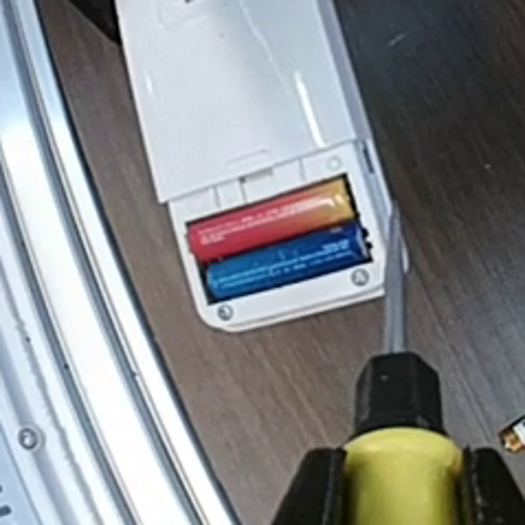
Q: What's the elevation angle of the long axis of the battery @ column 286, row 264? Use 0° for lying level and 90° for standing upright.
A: 15°.
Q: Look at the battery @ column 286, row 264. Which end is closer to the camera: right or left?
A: Right.
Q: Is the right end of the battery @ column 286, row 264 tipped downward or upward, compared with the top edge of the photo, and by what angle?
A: 16° up.
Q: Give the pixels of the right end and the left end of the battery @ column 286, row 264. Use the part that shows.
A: column 366, row 241 and column 206, row 285
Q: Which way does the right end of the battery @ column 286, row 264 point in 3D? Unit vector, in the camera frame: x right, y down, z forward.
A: [0.87, -0.25, -0.42]
